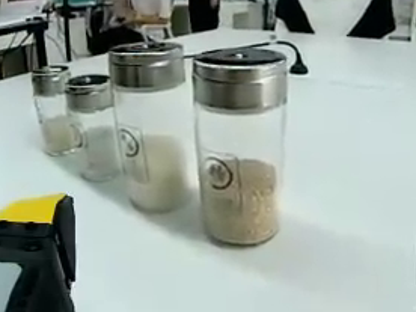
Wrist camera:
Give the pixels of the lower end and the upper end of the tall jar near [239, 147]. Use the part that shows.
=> [239, 244] and [239, 48]
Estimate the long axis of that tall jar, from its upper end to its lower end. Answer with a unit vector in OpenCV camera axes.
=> x=0.03, y=0.87, z=0.49
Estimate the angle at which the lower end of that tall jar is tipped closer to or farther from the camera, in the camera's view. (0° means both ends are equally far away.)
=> Farther by 31 degrees.
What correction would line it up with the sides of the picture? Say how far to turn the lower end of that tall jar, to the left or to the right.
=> 0 degrees.
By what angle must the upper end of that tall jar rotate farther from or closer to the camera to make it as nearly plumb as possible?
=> 0 degrees.
